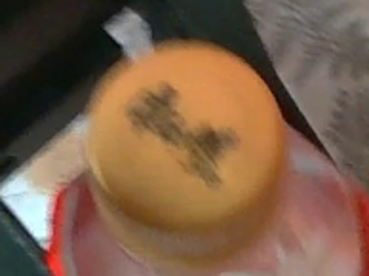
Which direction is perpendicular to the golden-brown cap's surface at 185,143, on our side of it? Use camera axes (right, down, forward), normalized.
(0.01, -0.29, -0.96)

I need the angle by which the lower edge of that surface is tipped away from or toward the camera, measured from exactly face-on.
16 degrees toward

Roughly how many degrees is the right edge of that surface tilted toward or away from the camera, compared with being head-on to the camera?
1 degree away

